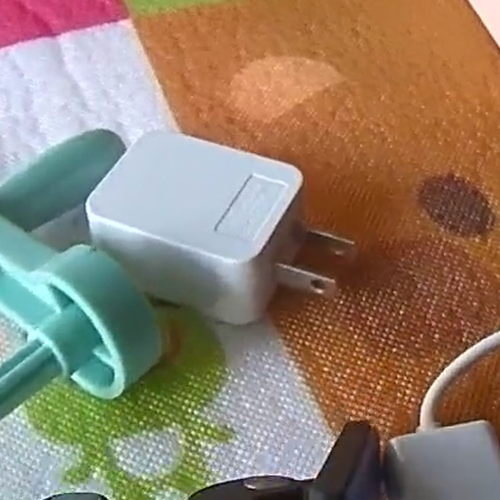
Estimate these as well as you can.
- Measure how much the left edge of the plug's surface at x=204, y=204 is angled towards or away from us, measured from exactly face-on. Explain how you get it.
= Normal (right, down, forward): x=-0.02, y=-0.69, z=-0.72
Result: 5° away from us
